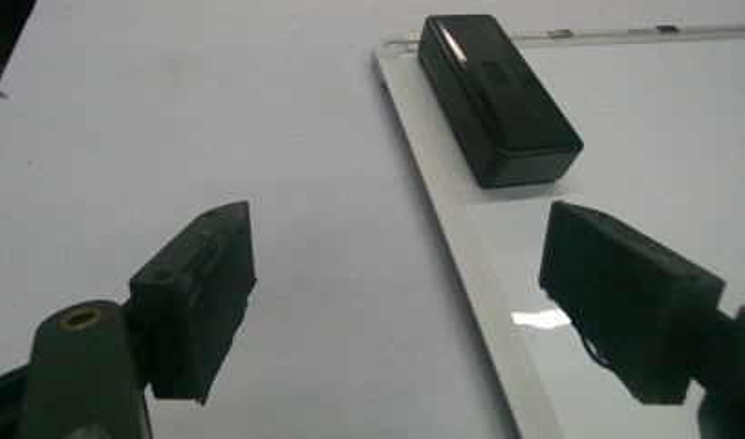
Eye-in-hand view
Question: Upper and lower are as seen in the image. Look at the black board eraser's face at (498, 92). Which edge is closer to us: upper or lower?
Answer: lower

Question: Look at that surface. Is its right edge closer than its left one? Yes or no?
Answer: no

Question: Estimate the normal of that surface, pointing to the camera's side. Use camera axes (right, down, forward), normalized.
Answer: (0.09, -0.54, -0.84)

